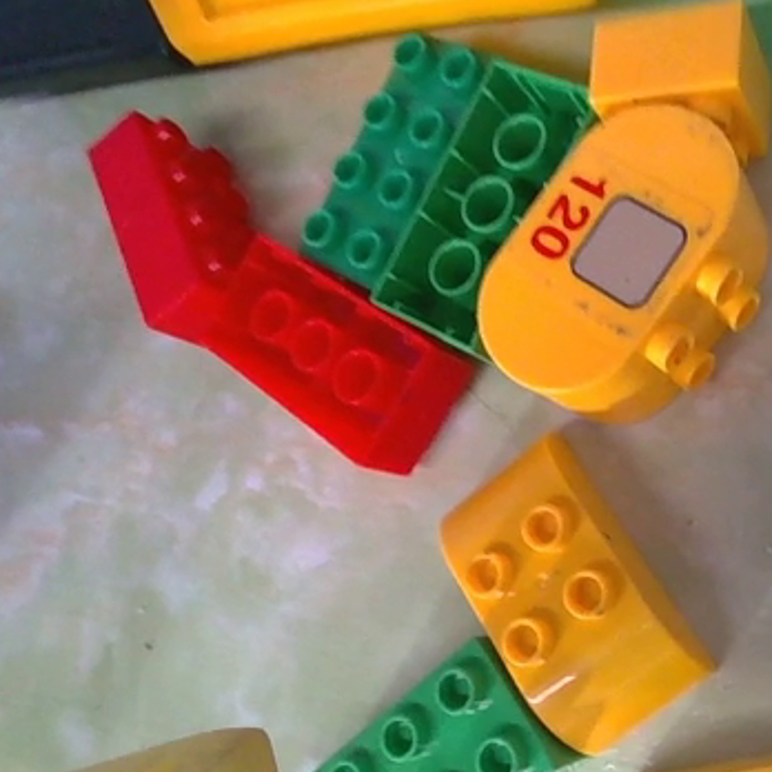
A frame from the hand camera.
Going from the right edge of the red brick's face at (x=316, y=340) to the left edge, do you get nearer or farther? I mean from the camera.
Farther.
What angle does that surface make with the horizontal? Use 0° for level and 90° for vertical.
4 deg.
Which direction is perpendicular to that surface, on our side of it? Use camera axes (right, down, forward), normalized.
x=-0.52, y=-0.24, z=-0.82
